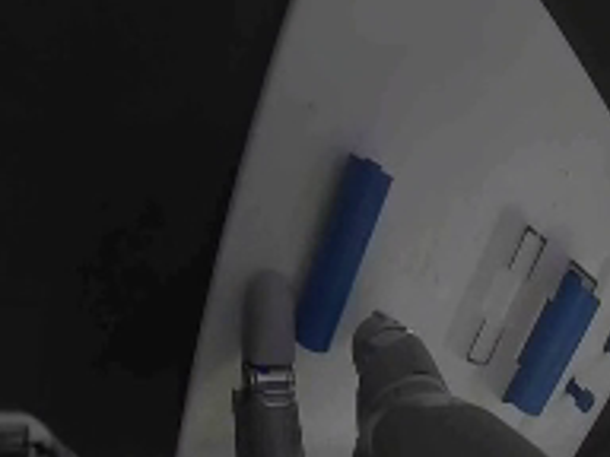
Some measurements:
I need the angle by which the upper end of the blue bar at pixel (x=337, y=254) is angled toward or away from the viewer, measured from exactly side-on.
Toward by 11 degrees
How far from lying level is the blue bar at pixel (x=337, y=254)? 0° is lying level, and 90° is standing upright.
0 degrees
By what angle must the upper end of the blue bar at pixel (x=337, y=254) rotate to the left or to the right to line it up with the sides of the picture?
Turn it left by 19 degrees
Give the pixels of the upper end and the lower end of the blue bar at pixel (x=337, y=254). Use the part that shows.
(x=371, y=160) and (x=305, y=347)
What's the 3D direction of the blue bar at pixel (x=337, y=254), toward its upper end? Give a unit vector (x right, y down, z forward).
[0.36, -0.91, -0.18]
